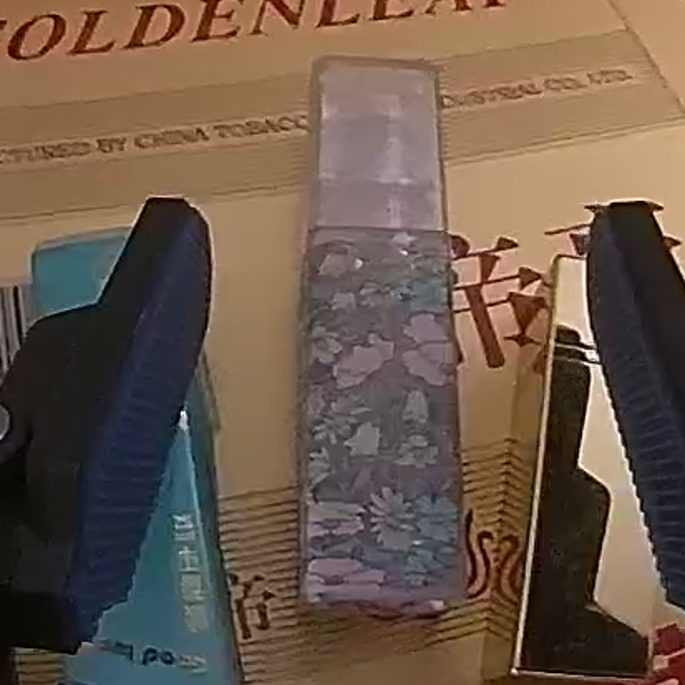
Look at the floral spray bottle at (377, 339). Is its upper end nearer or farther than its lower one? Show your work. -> Ends: upper (373, 58); lower (383, 617)
Axis, lower to upper (right, down, forward): (0.00, -0.93, 0.36)
Result: Farther.
